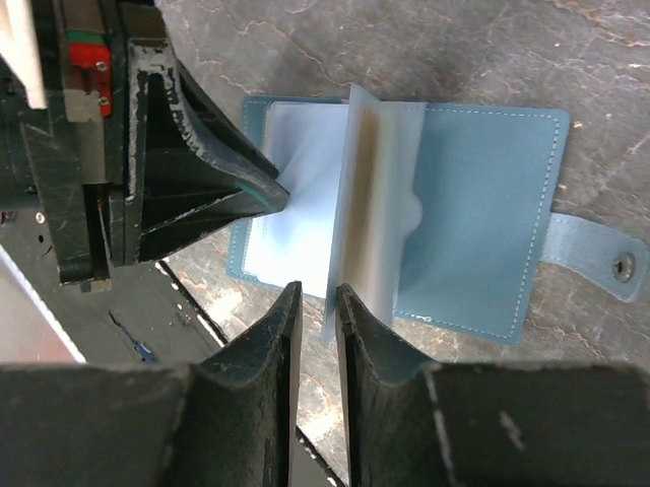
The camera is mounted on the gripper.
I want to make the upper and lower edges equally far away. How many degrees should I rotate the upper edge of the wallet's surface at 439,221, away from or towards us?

Turn it away from us by 7 degrees.

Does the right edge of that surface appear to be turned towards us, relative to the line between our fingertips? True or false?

True.

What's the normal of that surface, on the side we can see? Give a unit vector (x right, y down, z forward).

x=-0.29, y=0.17, z=-0.94

